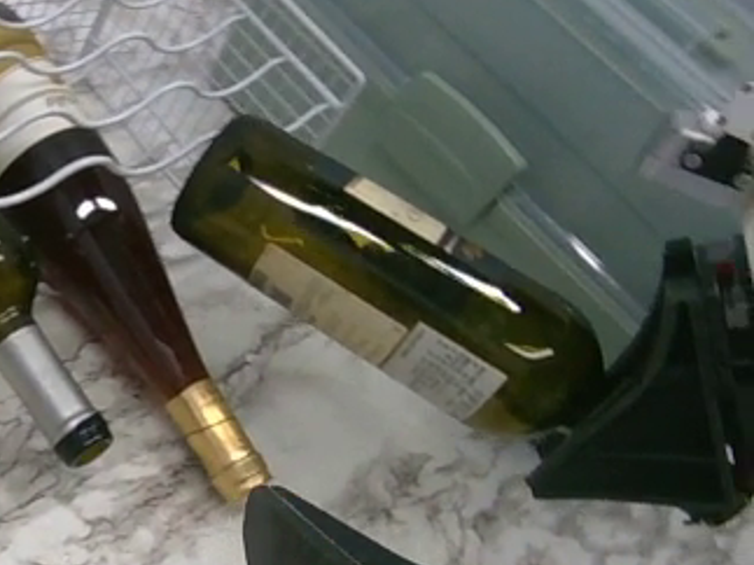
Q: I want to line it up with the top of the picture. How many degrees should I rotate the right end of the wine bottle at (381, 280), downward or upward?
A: Turn it 34 degrees upward.
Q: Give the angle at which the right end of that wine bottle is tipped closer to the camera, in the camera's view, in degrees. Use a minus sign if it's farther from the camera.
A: -3
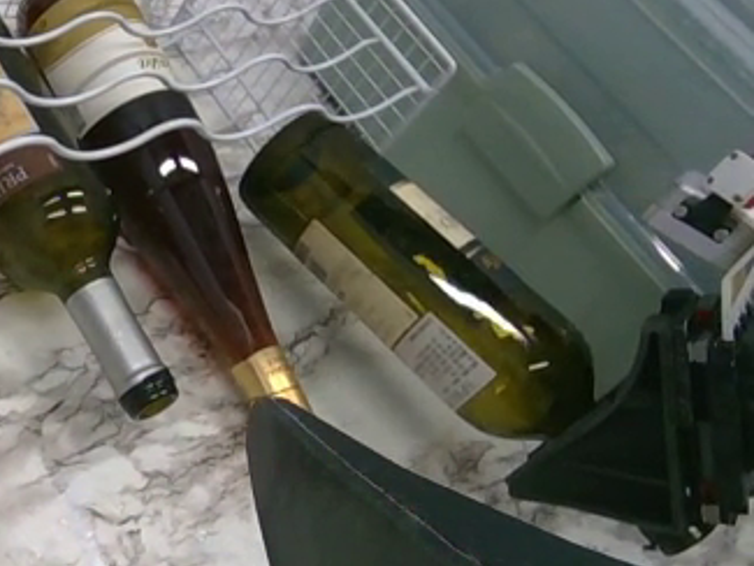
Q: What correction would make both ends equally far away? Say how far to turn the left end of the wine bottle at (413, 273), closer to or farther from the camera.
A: Turn it 7 degrees closer to the camera.
